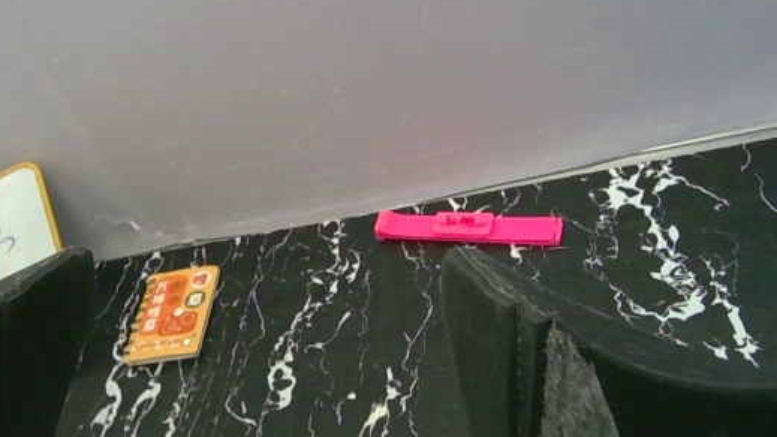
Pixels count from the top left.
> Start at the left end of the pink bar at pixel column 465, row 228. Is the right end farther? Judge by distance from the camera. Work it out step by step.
Ends: right column 562, row 232; left column 375, row 225
Axis, left to right (right, down, forward): (0.93, 0.03, -0.36)
Result: no
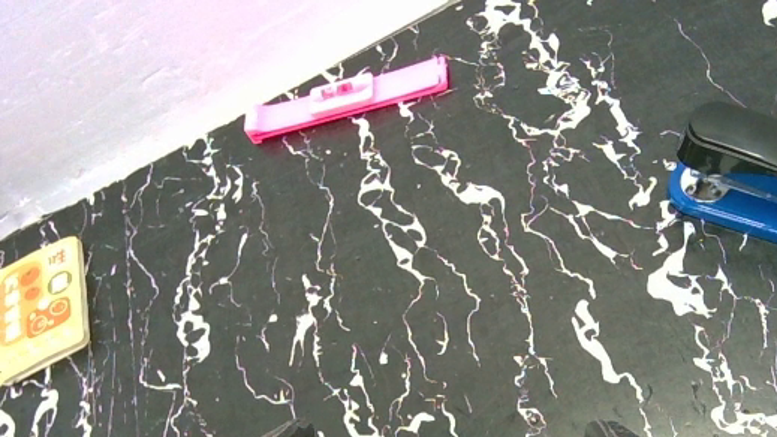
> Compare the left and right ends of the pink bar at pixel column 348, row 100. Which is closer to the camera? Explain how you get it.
Ends: right column 449, row 72; left column 244, row 128
Axis, left to right (right, down, forward): (0.93, -0.22, -0.29)
Result: right
